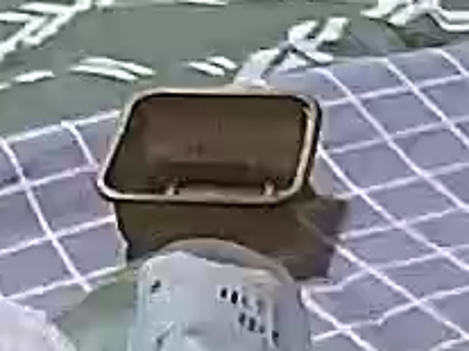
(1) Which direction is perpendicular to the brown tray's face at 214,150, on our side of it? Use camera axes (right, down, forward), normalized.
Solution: [-0.07, -0.77, -0.64]
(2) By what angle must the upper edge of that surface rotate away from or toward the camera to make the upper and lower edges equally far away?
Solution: turn it 52 deg toward the camera
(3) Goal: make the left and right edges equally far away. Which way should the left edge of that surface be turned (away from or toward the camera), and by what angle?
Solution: turn it 7 deg toward the camera
